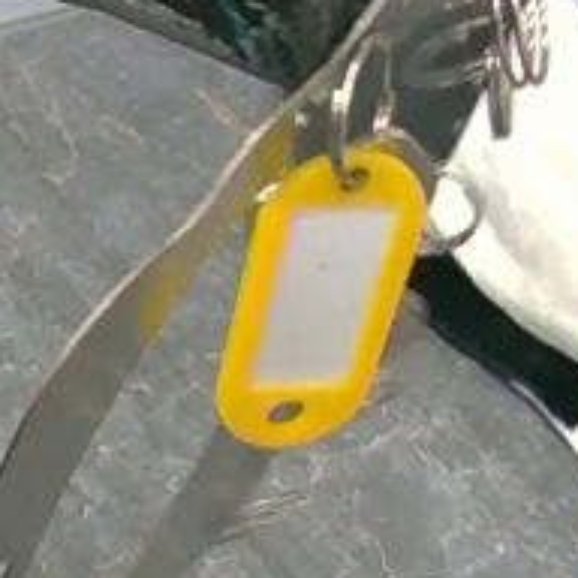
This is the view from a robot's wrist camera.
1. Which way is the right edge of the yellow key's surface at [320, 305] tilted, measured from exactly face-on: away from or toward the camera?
Away from the camera.
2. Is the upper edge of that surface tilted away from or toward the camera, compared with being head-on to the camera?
Toward the camera.
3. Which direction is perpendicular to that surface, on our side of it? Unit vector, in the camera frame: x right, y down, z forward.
x=0.30, y=0.52, z=-0.80
